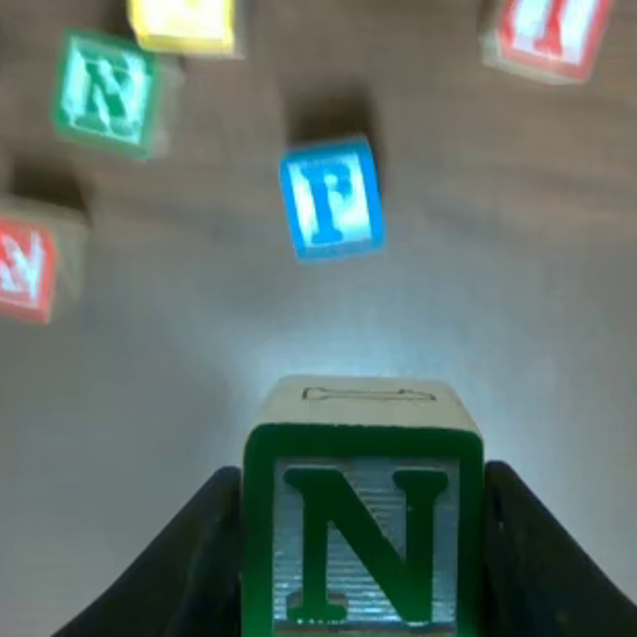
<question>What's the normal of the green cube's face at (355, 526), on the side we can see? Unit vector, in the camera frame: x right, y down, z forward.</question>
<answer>[-0.05, 0.13, -0.99]</answer>
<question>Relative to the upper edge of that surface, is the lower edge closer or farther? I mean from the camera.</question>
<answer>Farther</answer>
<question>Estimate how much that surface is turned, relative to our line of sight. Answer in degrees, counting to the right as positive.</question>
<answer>0</answer>
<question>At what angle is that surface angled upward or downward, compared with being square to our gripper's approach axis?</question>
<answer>23° up</answer>
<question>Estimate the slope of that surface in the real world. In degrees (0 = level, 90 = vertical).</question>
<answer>11°</answer>
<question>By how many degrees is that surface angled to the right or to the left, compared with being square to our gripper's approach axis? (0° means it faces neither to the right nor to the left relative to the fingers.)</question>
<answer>0°</answer>
